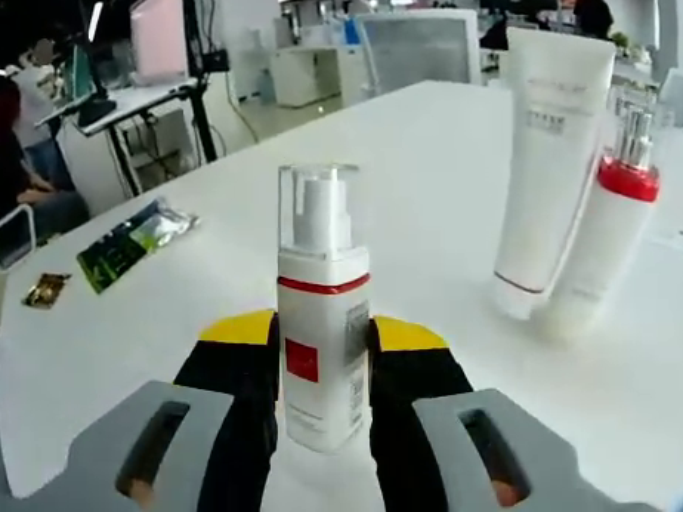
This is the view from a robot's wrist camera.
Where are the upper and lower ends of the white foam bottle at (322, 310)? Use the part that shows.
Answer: (318, 165) and (328, 452)
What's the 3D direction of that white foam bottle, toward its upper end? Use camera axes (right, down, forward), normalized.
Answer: x=-0.03, y=-0.98, z=-0.21
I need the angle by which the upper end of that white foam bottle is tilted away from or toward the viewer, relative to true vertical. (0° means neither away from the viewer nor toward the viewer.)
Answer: Away by 29°
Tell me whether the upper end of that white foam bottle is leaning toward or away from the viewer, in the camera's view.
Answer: Toward
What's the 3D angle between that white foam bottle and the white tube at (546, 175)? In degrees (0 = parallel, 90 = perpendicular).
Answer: 25°
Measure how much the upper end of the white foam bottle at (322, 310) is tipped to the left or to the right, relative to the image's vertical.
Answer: Left by 2°
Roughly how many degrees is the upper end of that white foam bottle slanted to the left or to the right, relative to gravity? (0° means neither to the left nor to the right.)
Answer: Right by 10°
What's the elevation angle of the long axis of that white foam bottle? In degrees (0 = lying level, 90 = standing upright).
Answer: 60°
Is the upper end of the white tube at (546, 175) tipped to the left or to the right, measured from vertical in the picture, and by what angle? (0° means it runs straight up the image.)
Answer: Right by 9°
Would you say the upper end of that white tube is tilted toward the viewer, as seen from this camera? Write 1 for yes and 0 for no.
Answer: 1
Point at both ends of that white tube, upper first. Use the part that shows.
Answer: (553, 30) and (509, 315)
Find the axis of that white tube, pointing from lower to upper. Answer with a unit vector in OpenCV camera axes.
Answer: x=-0.08, y=-0.80, z=-0.60
